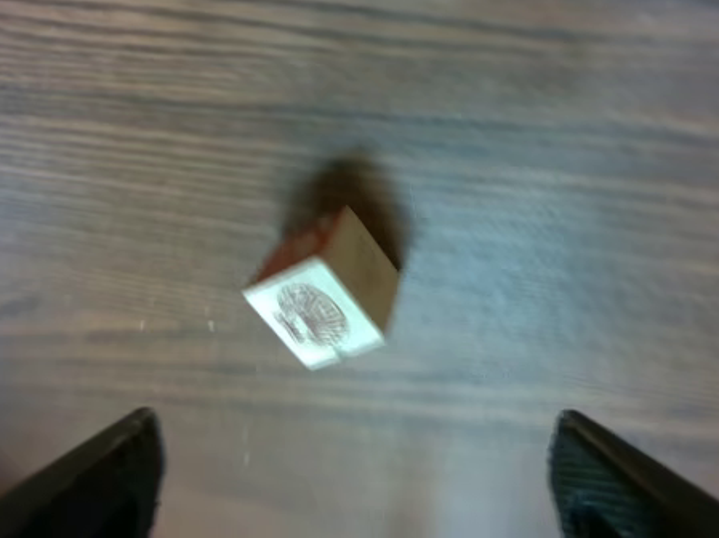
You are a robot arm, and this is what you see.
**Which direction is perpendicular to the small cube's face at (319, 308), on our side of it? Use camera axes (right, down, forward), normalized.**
(-0.21, 0.55, -0.81)

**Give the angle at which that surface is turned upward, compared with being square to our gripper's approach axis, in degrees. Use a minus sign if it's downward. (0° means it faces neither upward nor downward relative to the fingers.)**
-7

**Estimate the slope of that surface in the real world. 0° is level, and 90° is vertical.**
3°

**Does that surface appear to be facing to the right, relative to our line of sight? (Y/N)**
N

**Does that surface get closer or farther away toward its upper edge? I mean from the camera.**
closer

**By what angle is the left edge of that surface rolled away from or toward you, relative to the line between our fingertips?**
away from me by 12°

